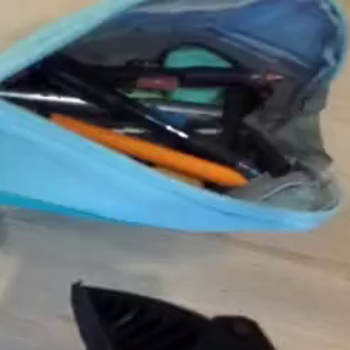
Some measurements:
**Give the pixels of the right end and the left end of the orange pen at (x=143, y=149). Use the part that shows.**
(x=246, y=184) and (x=49, y=118)

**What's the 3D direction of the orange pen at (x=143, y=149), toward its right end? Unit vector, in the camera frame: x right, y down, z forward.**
[0.89, 0.34, 0.30]

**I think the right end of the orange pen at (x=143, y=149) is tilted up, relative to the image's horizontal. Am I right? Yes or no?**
No.

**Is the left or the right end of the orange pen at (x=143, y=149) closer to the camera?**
The left end.

